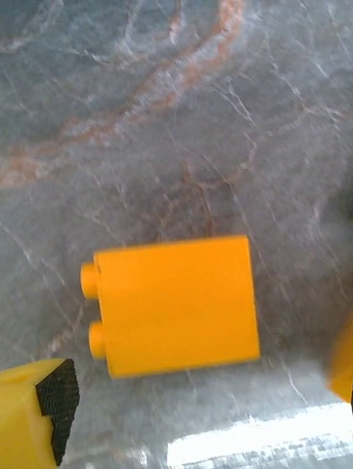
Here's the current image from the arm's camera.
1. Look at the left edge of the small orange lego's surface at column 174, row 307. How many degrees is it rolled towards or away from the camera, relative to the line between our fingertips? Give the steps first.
Normal (right, down, forward): [-0.02, 0.06, -1.00]
Line between the fingertips: [0.99, -0.02, -0.11]
Result: Towards the camera by 5 deg.
